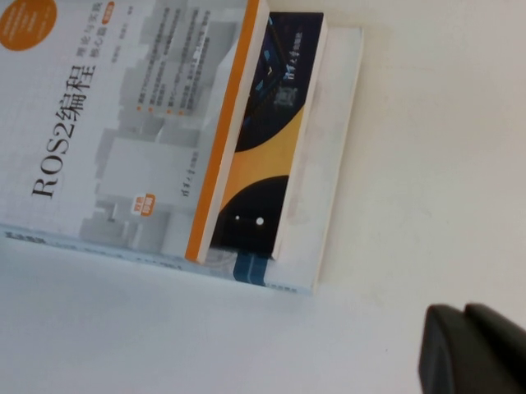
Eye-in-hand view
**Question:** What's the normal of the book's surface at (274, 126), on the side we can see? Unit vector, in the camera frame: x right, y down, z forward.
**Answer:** (-0.17, -0.32, -0.93)

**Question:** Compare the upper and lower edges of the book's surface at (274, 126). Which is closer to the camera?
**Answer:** the lower edge

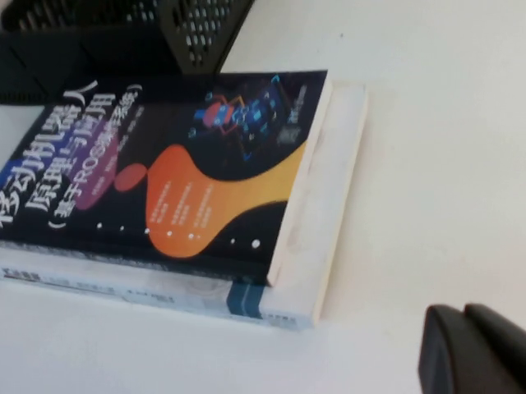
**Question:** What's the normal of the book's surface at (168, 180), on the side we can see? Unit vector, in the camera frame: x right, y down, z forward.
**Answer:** (-0.23, -0.59, -0.77)

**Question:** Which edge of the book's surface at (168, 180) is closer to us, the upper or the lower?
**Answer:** the lower edge

